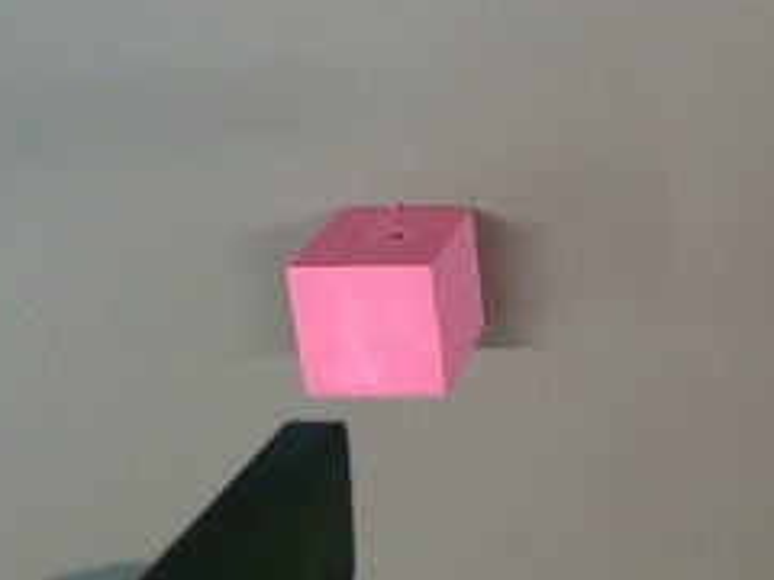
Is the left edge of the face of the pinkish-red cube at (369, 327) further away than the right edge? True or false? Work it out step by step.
Normal (right, down, forward): x=-0.33, y=0.42, z=-0.85
Result: True.

